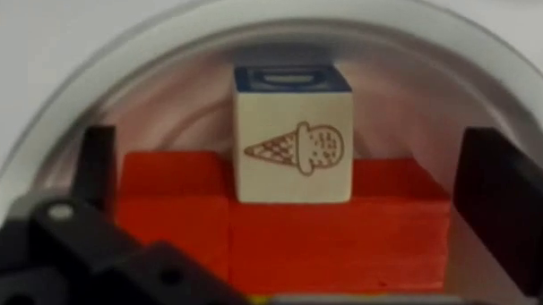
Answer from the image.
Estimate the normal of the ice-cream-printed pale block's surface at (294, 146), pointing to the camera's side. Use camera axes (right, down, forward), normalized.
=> [0.13, 0.29, -0.95]
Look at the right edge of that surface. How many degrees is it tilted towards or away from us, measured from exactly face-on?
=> 10 degrees away
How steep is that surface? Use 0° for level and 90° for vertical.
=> 6 degrees
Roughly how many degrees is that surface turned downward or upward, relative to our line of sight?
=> 17 degrees down
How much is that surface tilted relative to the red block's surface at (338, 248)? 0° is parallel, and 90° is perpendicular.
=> 2 degrees
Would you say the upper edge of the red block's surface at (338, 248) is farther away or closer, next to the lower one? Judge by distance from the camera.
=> closer
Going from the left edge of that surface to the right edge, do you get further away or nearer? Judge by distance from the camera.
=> further away
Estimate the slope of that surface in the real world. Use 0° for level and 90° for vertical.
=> 6 degrees
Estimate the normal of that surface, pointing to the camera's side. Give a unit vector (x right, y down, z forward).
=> [0.16, 0.28, -0.95]
